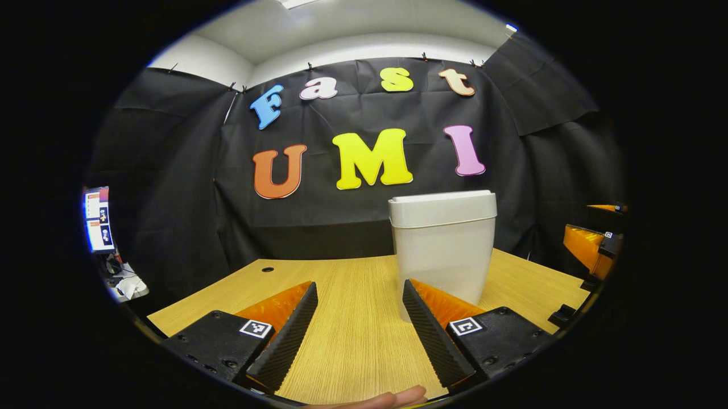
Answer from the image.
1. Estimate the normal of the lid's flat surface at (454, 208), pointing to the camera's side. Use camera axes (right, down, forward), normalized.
x=-0.10, y=0.11, z=-0.99
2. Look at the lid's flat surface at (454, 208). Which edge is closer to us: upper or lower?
The upper edge.
